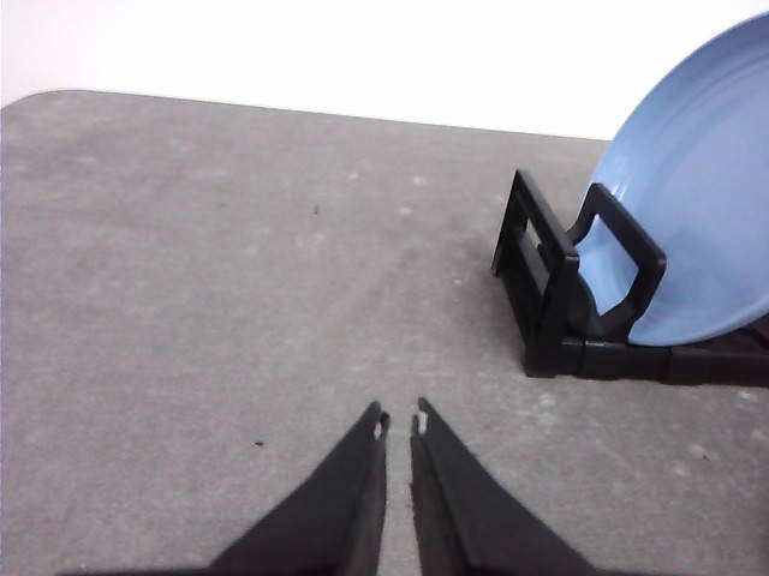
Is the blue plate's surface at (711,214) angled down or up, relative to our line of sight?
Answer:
up
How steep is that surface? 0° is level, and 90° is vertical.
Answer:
69 degrees
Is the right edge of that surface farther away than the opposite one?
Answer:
no
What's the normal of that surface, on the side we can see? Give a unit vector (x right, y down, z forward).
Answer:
(-0.90, -0.36, -0.26)
